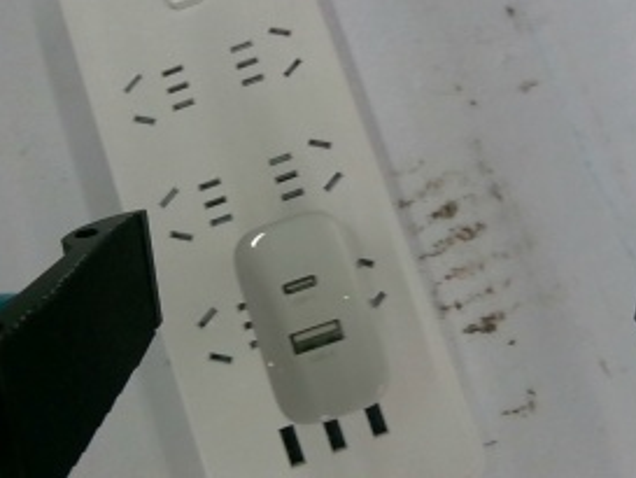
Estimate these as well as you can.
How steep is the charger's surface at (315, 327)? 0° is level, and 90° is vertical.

0°

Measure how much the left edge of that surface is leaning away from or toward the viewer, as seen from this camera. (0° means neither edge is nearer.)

away from the viewer by 4°

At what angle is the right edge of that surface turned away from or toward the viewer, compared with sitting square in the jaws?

toward the viewer by 1°

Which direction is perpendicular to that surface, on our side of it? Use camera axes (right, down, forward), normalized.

x=-0.06, y=-0.03, z=-1.00

